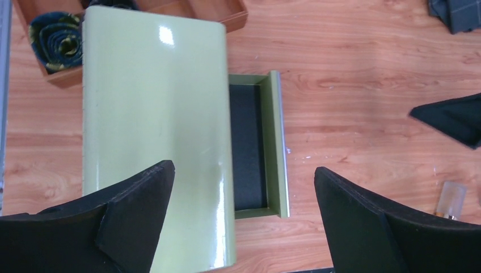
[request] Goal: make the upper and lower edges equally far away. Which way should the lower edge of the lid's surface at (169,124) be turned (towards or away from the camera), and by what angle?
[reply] turn it 8 deg away from the camera
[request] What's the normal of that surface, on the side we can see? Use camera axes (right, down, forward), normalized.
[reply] [0.27, -0.09, -0.96]
